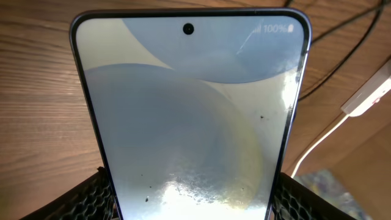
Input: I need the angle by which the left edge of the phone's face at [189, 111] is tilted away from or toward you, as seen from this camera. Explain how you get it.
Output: Normal (right, down, forward): [0.00, 0.44, -0.90]
Result: 2° away
